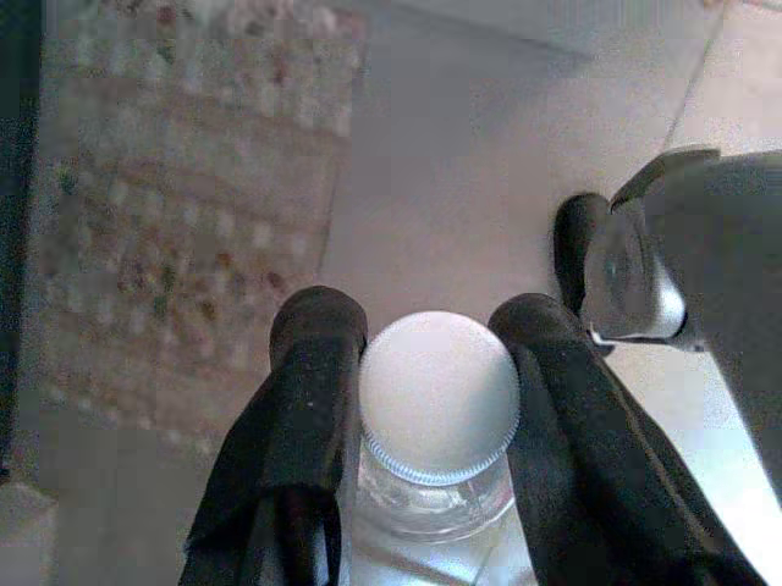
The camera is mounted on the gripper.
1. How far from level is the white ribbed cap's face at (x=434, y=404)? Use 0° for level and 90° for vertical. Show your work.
Normal (right, down, forward): [0.01, -0.21, -0.98]
Up: [-0.19, 0.24, -0.95]
Result: 28 deg
